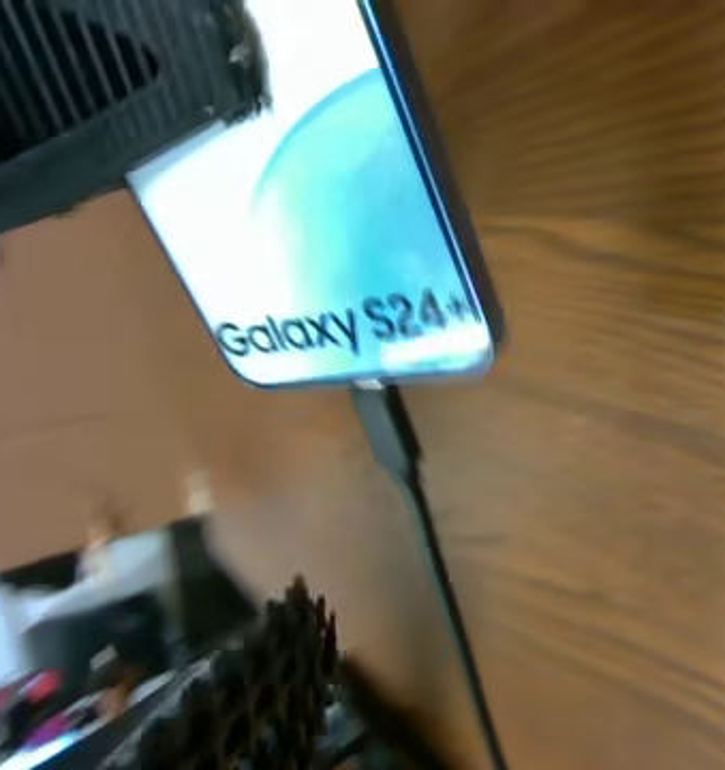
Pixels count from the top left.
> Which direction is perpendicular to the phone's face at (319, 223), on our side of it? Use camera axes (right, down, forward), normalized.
x=-0.57, y=0.49, z=-0.66
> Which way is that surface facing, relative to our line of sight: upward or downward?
down
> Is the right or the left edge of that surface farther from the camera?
left
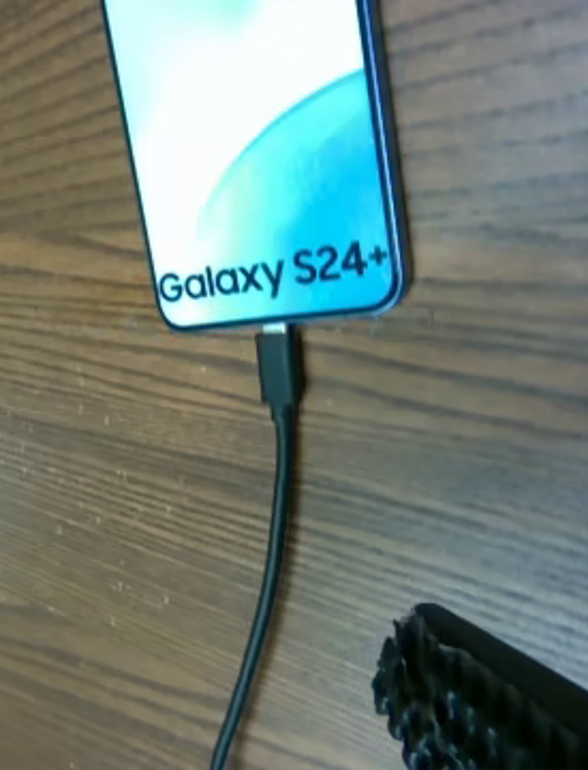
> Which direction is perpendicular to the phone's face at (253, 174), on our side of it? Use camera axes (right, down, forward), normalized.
x=-0.46, y=0.23, z=-0.86
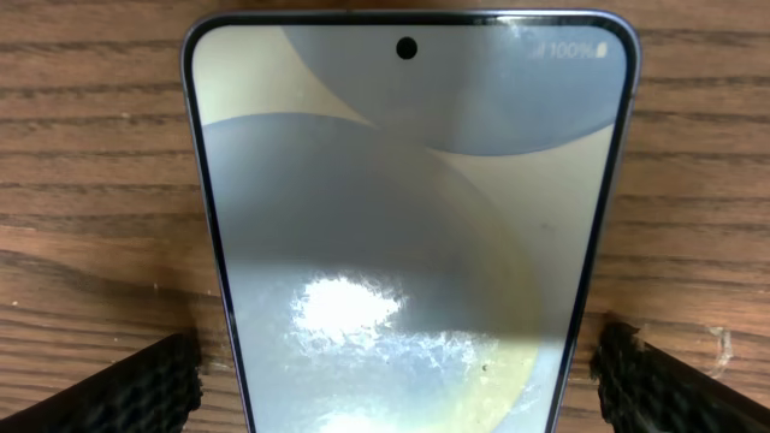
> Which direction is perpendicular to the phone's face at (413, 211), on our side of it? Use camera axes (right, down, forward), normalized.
x=-0.02, y=0.38, z=-0.93
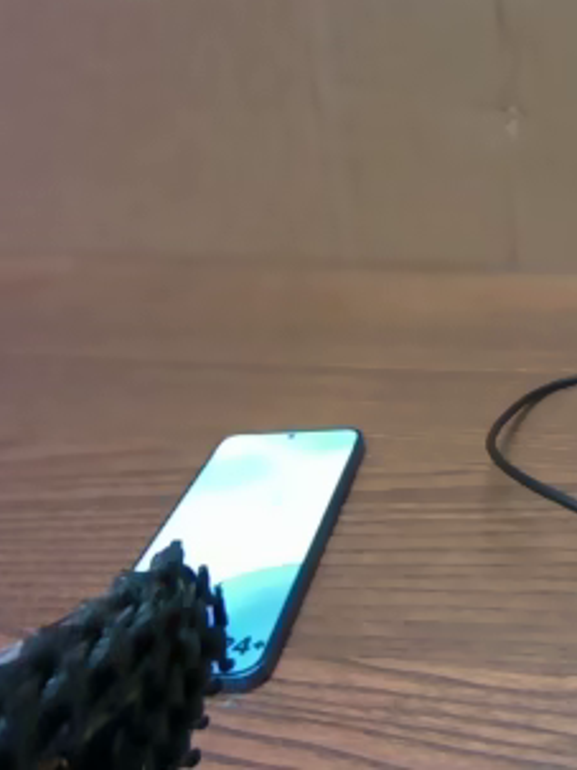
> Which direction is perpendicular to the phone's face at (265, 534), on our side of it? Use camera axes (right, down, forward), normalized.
x=-0.23, y=-0.85, z=-0.47
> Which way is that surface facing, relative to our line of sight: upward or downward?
up
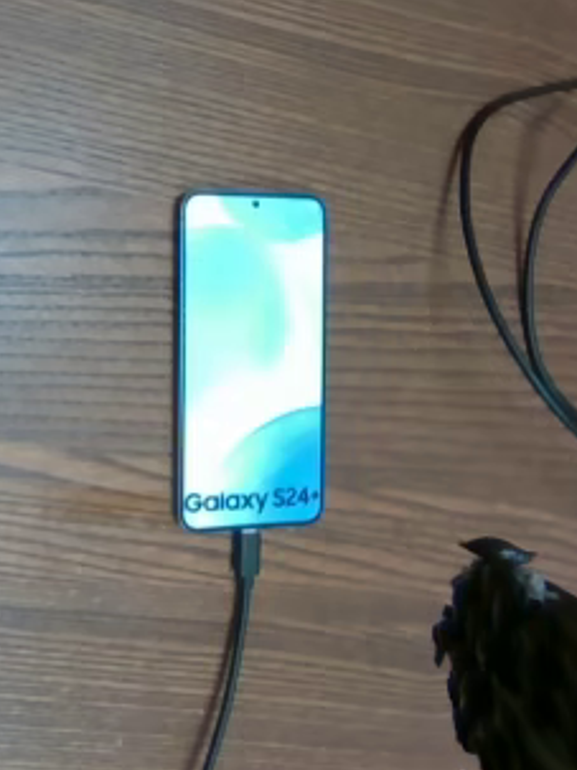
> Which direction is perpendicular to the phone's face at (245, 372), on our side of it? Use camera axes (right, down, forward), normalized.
x=0.52, y=0.09, z=-0.85
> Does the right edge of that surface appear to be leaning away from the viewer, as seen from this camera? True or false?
true
